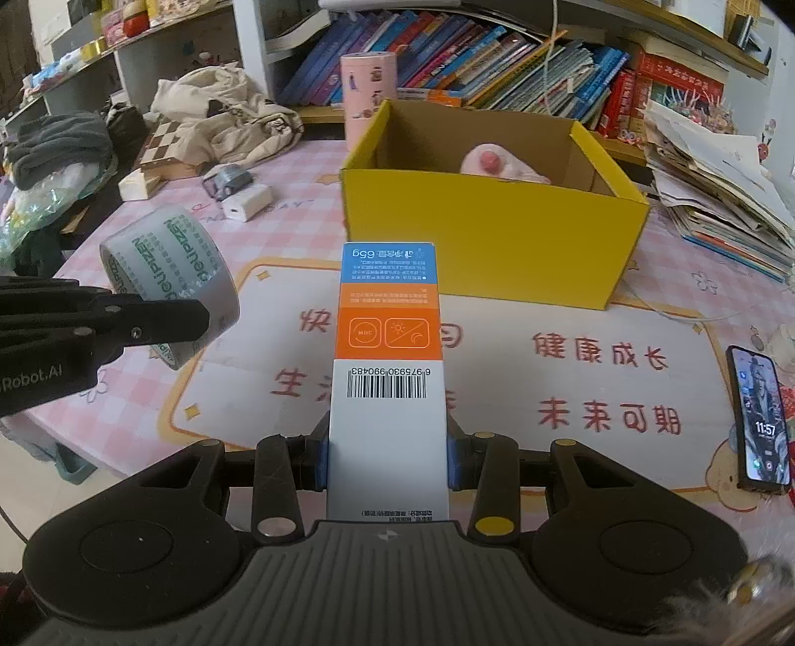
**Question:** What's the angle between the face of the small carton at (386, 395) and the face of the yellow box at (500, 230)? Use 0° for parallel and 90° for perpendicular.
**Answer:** 78 degrees

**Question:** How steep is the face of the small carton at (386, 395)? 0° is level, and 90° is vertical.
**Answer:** 13 degrees

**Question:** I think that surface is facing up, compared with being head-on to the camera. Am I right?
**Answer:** yes

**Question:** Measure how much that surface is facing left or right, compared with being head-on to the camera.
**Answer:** 1 degree right

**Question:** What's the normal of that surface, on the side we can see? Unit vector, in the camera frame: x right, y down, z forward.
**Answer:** (0.04, -0.48, -0.88)

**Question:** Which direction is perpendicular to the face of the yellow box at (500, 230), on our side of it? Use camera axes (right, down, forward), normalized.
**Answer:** (-0.12, 0.74, -0.66)

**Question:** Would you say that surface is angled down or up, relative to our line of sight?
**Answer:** down

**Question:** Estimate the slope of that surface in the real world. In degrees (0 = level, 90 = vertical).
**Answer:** 90 degrees

